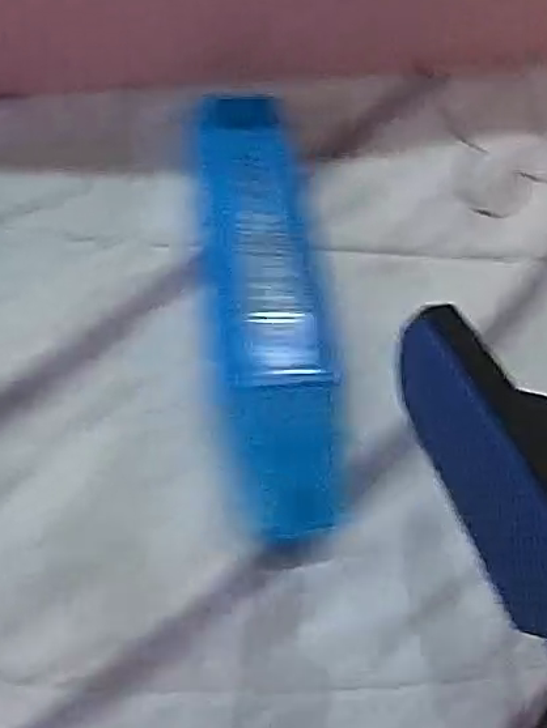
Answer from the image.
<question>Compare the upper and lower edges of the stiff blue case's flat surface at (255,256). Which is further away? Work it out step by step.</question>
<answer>Normal (right, down, forward): (0.18, -0.37, -0.91)
Result: upper</answer>
